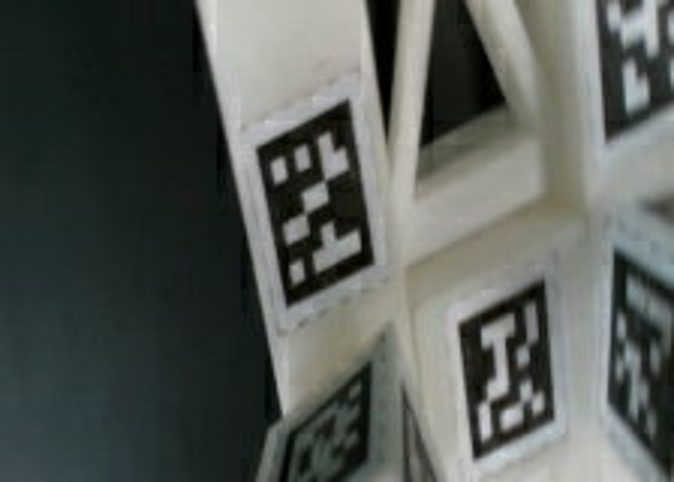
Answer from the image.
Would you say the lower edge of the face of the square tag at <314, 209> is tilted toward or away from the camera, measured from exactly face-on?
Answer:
Away
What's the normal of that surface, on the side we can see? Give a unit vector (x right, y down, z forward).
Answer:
x=0.09, y=0.22, z=-0.97
